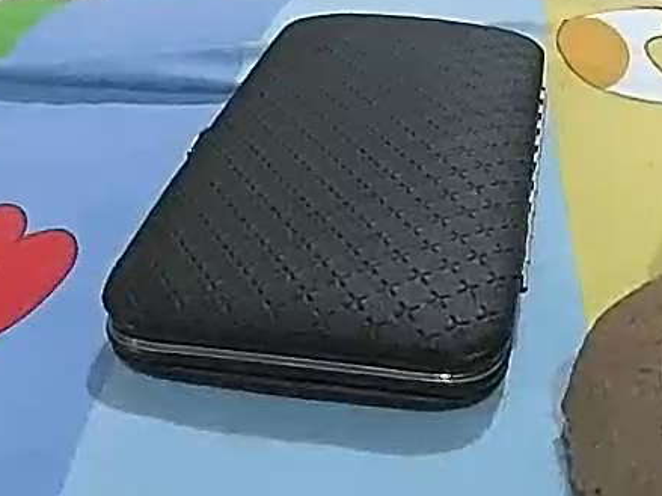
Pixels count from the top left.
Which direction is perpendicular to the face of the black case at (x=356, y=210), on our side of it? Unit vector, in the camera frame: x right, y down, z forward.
x=0.00, y=-0.80, z=-0.60

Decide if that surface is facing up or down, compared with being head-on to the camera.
up

